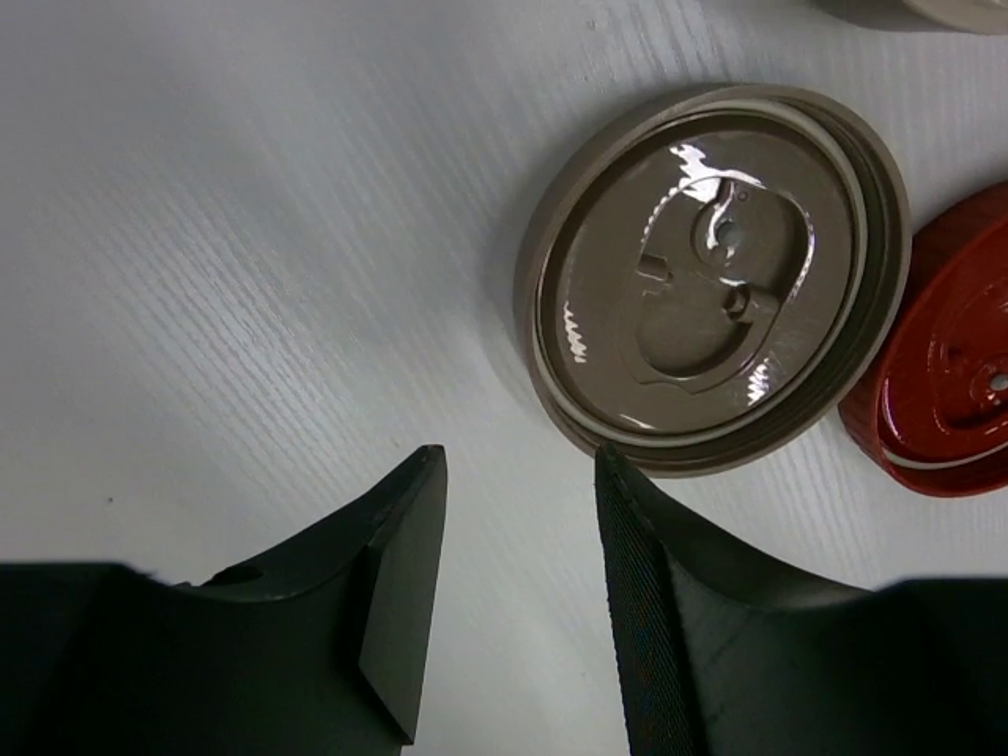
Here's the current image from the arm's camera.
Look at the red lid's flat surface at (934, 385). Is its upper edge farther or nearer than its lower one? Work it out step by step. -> Normal (right, down, forward): [0.28, 0.42, -0.86]
Result: Nearer
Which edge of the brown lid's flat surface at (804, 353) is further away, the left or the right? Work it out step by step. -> Normal (right, down, forward): [0.18, 0.46, -0.87]
Result: The right edge
